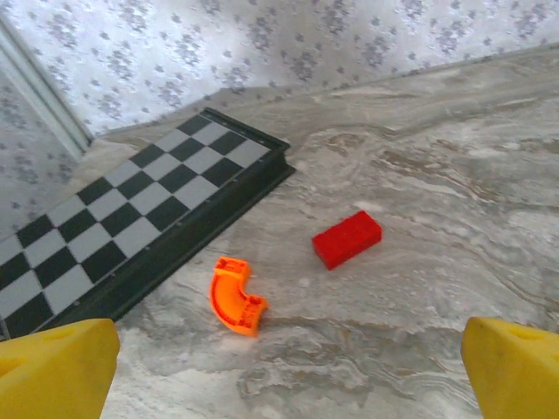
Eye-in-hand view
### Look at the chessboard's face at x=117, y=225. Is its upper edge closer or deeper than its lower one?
deeper

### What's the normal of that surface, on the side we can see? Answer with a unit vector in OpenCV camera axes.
(-0.20, -0.66, -0.73)

